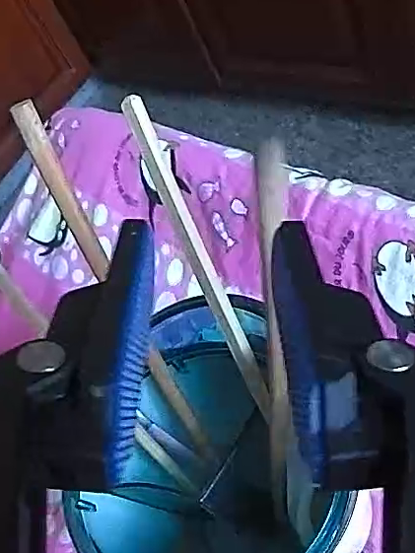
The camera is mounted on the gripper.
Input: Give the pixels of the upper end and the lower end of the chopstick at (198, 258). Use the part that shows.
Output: (127, 95) and (273, 418)
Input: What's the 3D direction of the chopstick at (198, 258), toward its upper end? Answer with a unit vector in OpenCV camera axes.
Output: x=-0.38, y=-0.85, z=-0.38
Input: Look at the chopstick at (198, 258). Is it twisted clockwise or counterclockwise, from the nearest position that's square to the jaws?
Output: CCW
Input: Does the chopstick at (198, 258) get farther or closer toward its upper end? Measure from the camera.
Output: closer
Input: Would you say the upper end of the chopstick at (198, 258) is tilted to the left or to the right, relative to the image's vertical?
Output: left
